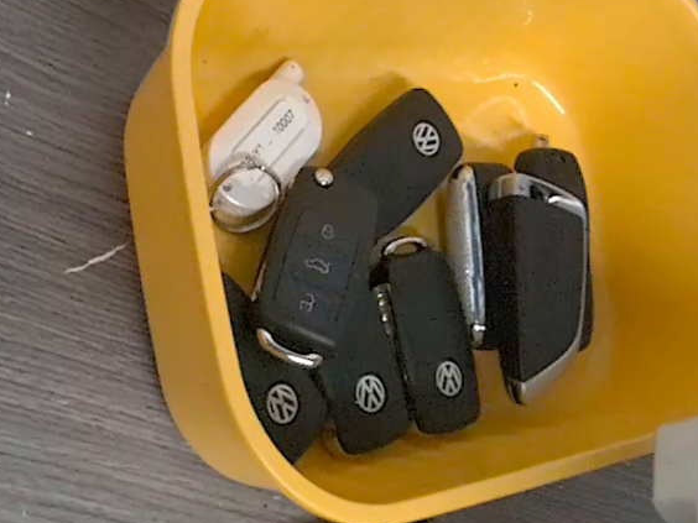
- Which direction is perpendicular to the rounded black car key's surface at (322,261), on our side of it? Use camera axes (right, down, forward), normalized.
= [0.51, -0.42, -0.75]
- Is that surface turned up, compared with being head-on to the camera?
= yes
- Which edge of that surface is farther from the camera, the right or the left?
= right
